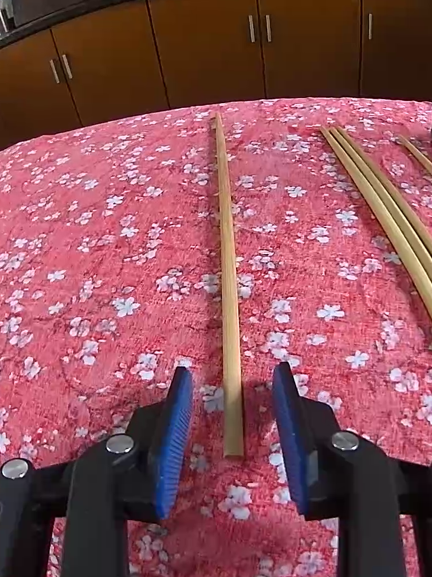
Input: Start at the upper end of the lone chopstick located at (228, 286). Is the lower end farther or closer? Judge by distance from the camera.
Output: closer
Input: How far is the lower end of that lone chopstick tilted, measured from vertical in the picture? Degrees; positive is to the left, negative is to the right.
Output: -3
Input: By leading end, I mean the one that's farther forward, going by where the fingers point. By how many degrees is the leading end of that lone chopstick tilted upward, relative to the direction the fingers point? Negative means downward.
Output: 35
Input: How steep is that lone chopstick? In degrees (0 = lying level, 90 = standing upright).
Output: 0°
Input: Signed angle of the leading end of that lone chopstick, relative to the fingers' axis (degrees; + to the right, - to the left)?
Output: -3
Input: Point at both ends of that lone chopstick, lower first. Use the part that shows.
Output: (237, 458) and (220, 113)
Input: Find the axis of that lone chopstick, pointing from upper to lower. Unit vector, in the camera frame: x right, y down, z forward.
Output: [0.01, 0.77, -0.63]
